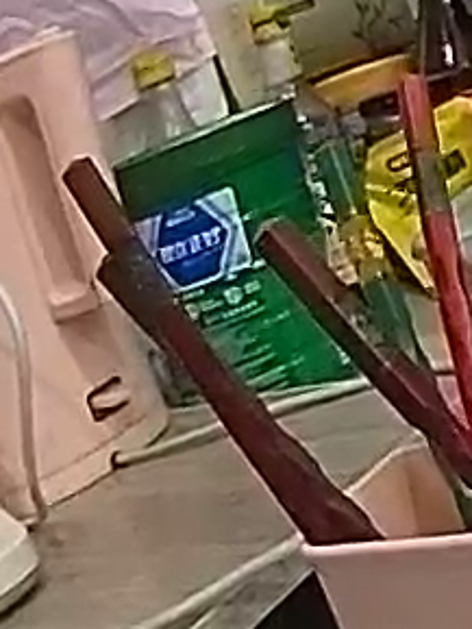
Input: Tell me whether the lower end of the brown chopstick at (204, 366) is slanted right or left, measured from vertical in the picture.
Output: right
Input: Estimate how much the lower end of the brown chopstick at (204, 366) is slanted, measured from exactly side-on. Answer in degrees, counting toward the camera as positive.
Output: -7
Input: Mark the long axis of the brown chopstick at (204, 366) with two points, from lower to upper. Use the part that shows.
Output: (358, 560) and (62, 169)
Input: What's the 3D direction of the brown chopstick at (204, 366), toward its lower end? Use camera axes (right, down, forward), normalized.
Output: [0.62, 0.78, 0.10]
